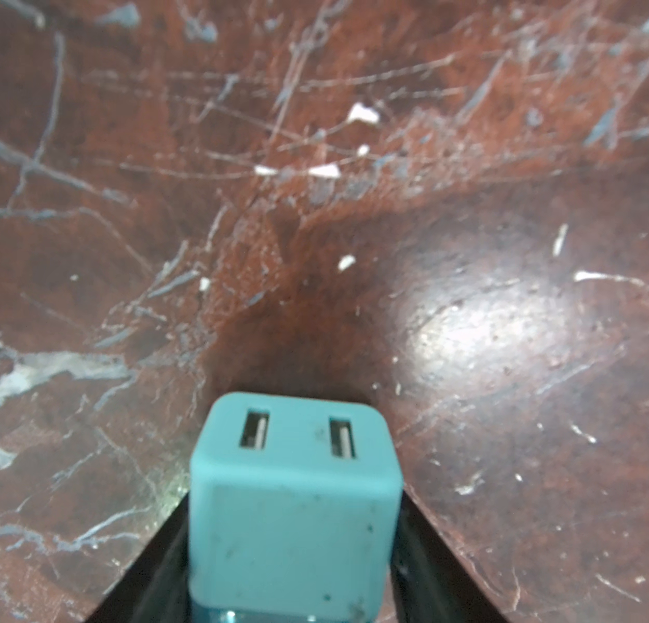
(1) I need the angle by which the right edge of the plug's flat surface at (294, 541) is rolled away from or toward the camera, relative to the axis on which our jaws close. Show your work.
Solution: Normal (right, down, forward): [0.07, 0.23, -0.97]
Line between the fingertips: [1.00, 0.00, 0.09]
Result: toward the camera by 1 degree
